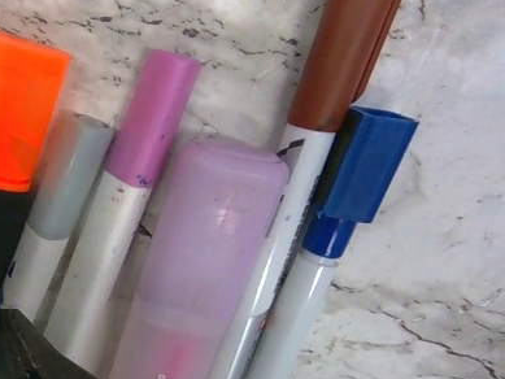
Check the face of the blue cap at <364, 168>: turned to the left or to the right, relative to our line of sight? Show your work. Normal (right, down, forward): [0.26, 0.29, -0.92]
Result: Right
